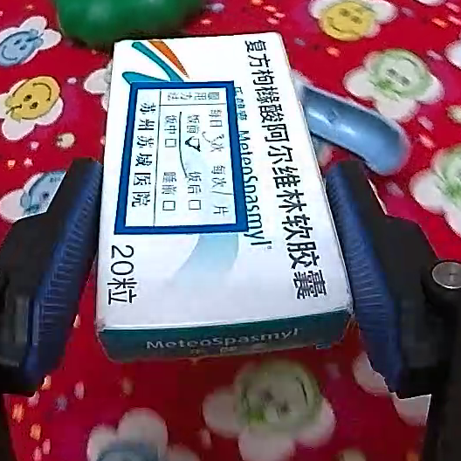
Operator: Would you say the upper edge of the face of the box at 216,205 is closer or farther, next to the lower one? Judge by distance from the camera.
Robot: farther
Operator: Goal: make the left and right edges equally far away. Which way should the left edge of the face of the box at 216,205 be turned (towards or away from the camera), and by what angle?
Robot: turn it away from the camera by 2 degrees
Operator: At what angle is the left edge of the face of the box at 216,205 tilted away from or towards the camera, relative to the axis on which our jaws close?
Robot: towards by 2 degrees
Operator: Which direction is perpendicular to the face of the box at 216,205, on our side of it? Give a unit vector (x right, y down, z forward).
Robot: x=0.05, y=-0.52, z=-0.85
